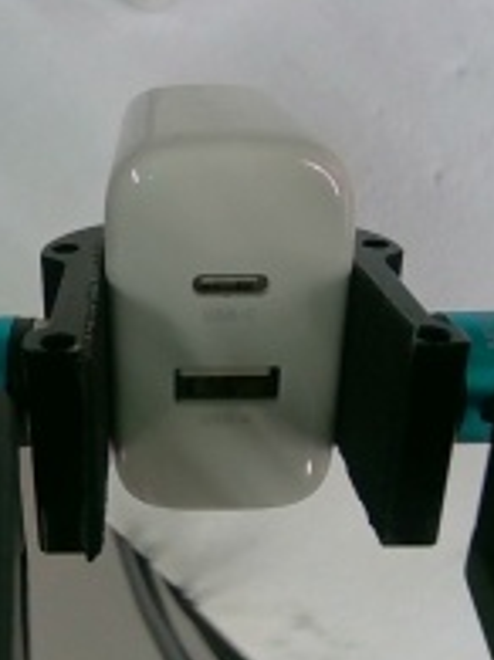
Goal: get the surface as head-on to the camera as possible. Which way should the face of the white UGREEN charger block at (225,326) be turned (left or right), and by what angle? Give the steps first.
Normal (right, down, forward): x=0.13, y=0.36, z=-0.92
Result: Turn it left by 6 degrees
